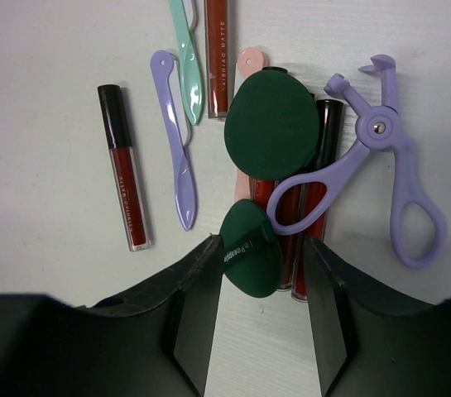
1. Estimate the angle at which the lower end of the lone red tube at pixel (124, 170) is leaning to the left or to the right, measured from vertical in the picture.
to the right by 11 deg
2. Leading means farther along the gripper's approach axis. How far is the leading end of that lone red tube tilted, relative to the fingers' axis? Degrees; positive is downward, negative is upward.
-48
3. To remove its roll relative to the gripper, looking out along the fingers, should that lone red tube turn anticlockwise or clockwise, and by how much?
turn it clockwise by 10 deg
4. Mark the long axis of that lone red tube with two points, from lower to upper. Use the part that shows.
(139, 249) and (108, 84)
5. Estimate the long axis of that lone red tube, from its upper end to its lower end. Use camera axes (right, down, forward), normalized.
[0.15, 0.98, 0.11]
